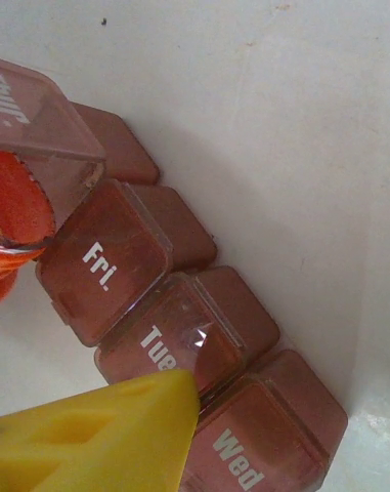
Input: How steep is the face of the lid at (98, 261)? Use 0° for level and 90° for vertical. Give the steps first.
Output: Normal (right, down, forward): x=-0.54, y=0.10, z=-0.84
Up: x=-0.59, y=0.11, z=-0.80
Result: 4°
